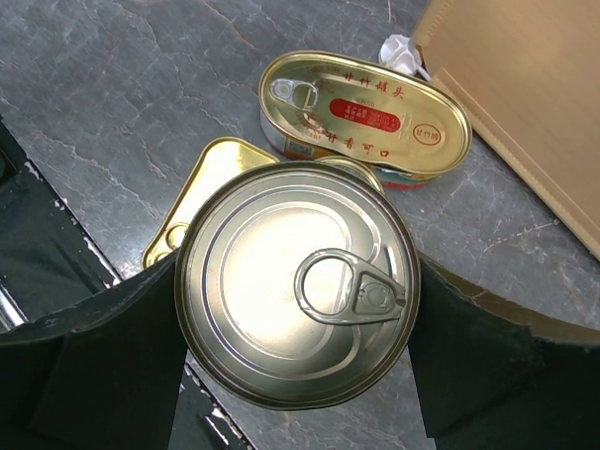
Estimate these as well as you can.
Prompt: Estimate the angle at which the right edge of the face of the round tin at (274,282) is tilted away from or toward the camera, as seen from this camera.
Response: toward the camera by 4 degrees

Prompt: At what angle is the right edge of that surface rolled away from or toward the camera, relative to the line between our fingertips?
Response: toward the camera by 1 degree

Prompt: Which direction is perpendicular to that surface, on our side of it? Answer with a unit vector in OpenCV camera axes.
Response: (-0.01, -0.24, -0.97)

